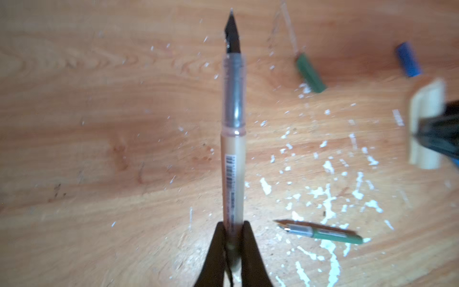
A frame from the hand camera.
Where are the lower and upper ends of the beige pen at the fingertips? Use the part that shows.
(x=232, y=271) and (x=234, y=9)
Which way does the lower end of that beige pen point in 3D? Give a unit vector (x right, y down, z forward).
[0.00, 0.95, 0.30]
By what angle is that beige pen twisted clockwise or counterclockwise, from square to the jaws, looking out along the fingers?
CW by 1 degree
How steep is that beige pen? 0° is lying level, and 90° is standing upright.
22 degrees
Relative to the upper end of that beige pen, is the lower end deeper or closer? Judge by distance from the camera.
Deeper
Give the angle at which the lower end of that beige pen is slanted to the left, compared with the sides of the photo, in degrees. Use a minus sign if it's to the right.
1
